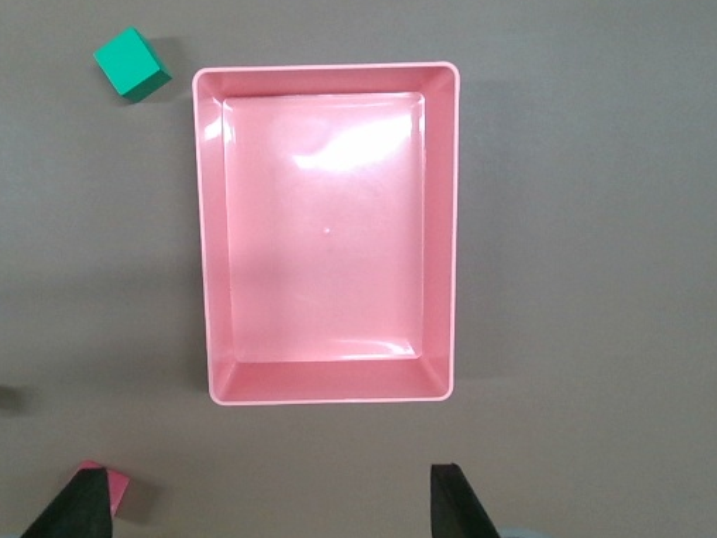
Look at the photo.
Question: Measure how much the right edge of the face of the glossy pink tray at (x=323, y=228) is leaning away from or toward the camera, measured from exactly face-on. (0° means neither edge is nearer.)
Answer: Away from the camera by 1 degree

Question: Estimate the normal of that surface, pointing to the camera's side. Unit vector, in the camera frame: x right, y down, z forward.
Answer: [0.08, 0.17, -0.98]

